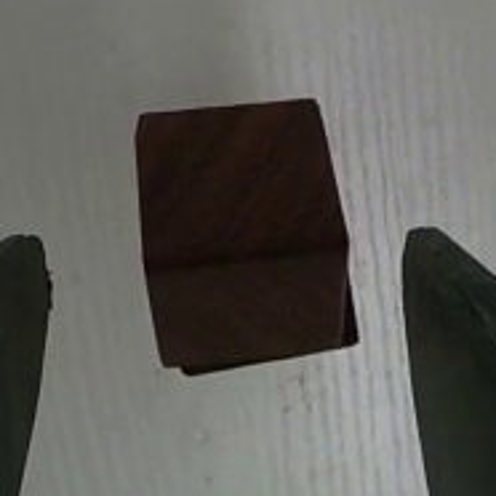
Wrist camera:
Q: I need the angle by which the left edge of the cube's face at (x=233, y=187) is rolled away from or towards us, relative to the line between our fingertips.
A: 1 deg away
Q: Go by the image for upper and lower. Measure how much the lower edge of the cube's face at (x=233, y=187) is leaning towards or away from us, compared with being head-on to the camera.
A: 33 deg towards
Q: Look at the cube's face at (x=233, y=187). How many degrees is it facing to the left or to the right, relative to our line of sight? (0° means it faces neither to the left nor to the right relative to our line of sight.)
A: 4 deg left
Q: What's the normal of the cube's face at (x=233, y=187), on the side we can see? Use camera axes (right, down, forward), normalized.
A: (-0.04, -0.49, -0.87)
